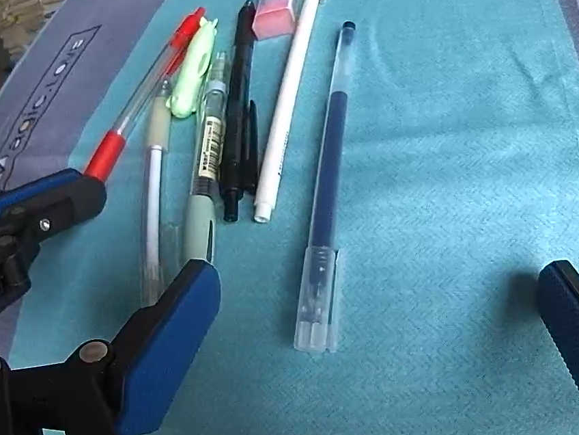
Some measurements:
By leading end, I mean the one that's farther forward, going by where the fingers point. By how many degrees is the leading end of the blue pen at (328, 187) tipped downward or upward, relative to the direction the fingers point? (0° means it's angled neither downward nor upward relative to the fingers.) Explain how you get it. Ends: upper (349, 22); lower (312, 351)
Axis, lower to upper (right, down, forward): [0.14, -0.89, 0.43]
Fingers: [0.19, -0.41, 0.89]
Result: up by 39°
